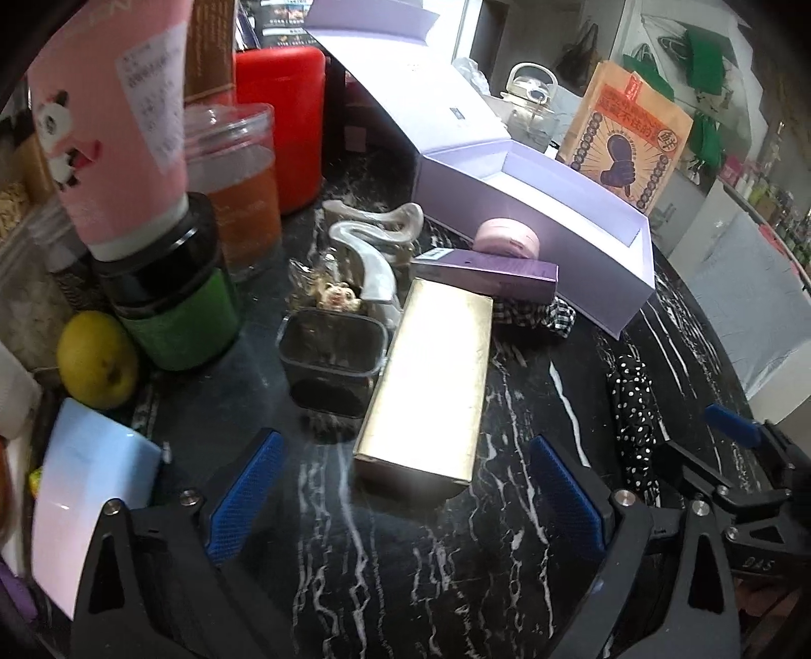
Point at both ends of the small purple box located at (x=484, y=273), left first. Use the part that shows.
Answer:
(x=411, y=261) and (x=556, y=288)
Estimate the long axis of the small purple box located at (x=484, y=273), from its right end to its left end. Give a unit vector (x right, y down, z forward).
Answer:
[-0.86, -0.23, 0.45]
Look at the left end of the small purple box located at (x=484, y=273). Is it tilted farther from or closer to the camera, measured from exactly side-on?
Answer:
Farther.
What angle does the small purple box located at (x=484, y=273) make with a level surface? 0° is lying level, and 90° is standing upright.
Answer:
19 degrees.
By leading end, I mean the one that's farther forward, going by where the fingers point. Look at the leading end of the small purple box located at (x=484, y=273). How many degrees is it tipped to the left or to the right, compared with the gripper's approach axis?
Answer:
60 degrees left.
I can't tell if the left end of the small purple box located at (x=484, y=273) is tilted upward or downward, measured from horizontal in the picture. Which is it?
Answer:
Up.
